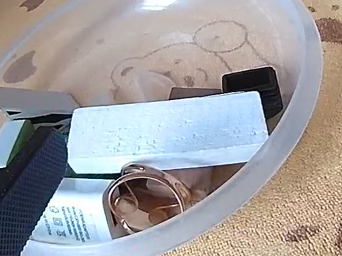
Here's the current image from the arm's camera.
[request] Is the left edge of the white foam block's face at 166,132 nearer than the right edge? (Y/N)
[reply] N
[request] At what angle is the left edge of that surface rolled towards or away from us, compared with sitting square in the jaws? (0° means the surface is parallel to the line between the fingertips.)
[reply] 5 degrees away from us
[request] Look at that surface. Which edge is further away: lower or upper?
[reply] the upper edge
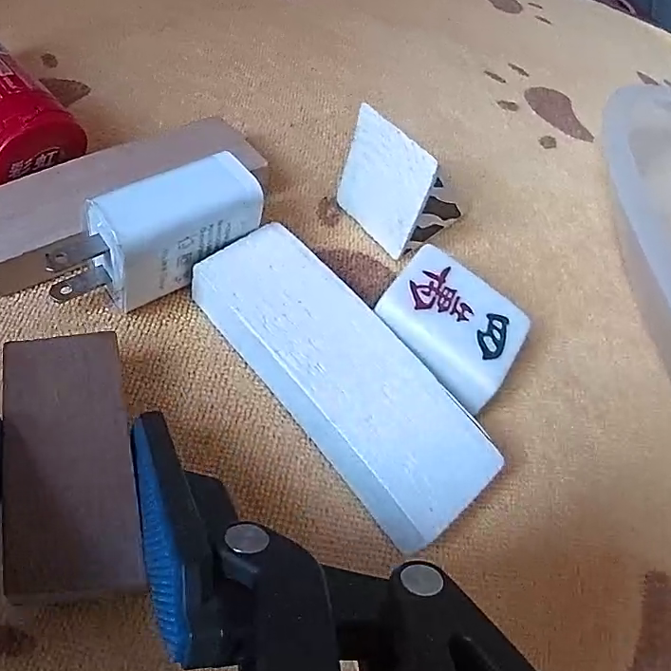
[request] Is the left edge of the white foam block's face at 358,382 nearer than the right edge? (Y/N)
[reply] Y
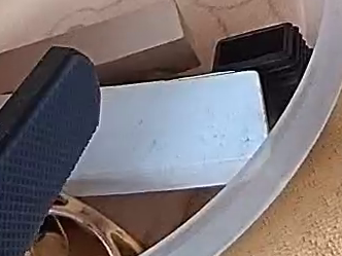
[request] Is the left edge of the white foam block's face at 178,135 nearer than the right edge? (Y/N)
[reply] N
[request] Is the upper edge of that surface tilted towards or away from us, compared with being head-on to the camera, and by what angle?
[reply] 28 degrees away from us
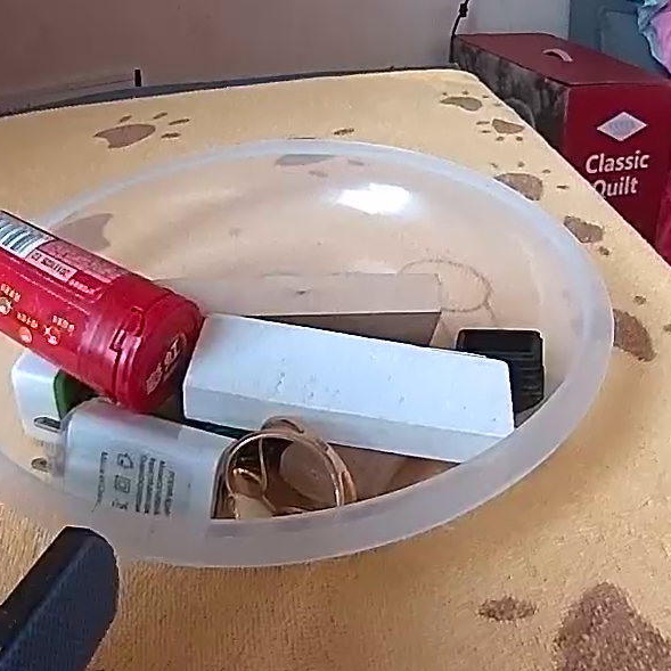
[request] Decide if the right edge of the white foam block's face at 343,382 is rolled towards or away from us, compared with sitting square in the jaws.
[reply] away from us
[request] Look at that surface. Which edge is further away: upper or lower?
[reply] the upper edge
